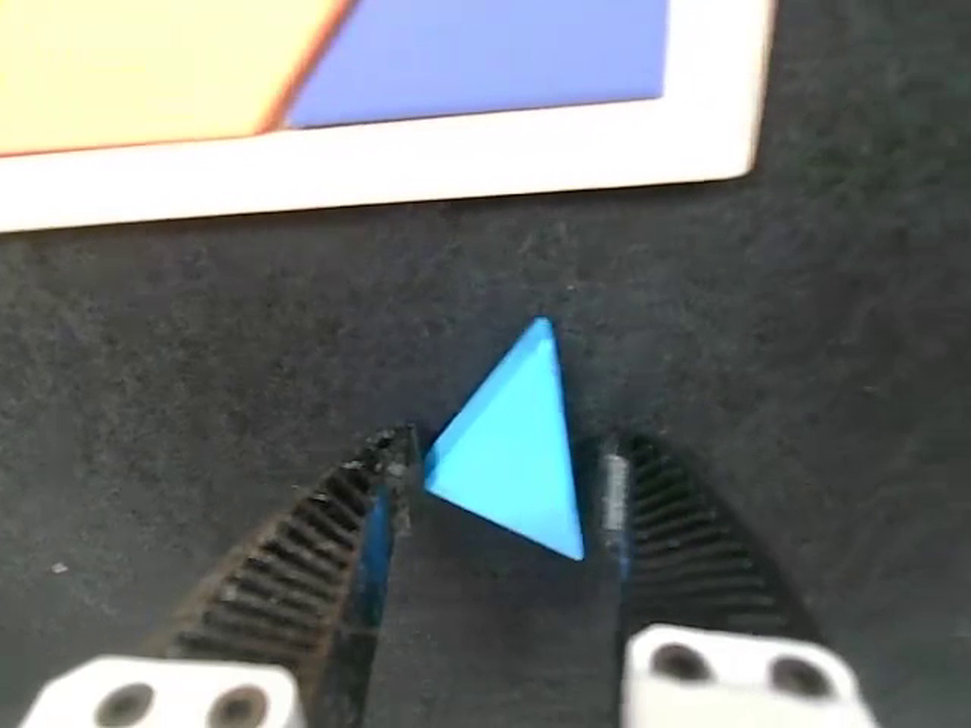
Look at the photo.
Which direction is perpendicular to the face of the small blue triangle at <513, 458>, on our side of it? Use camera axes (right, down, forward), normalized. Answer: x=-0.22, y=0.37, z=-0.90
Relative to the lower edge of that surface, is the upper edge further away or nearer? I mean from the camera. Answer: Nearer.
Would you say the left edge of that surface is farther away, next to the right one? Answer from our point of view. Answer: Yes.
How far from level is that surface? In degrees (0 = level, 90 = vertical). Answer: 11°.
